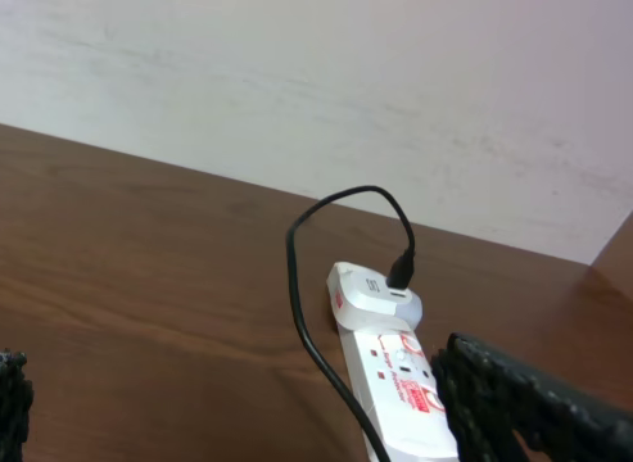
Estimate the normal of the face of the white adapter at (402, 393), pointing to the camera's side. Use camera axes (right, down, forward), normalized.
x=0.30, y=-0.85, z=-0.44
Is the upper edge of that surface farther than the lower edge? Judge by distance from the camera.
Yes
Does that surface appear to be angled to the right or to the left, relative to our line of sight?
To the right
